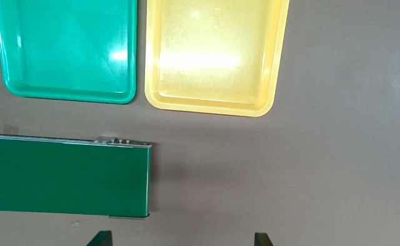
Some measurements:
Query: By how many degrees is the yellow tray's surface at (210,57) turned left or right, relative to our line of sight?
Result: right by 5 deg
